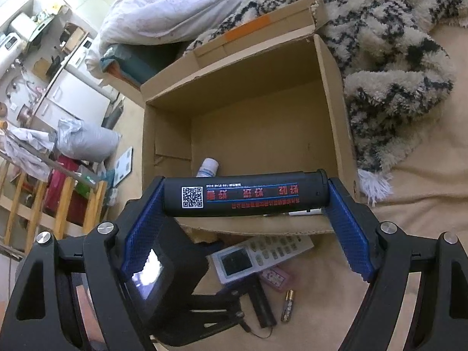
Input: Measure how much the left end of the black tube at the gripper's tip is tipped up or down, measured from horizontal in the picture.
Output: Down by 5 degrees.
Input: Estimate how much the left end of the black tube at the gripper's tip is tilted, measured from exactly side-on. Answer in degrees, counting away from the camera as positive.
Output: -5
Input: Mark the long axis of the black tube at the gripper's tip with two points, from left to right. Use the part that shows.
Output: (163, 200) and (330, 186)
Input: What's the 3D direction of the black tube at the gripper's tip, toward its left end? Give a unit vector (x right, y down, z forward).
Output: x=-1.00, y=0.07, z=-0.04
